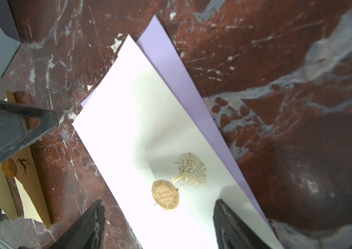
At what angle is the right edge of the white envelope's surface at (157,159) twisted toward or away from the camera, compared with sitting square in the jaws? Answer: 29 deg toward the camera
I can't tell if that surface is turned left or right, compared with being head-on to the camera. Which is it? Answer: left
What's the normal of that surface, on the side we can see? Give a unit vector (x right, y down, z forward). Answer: x=-0.38, y=0.16, z=-0.91
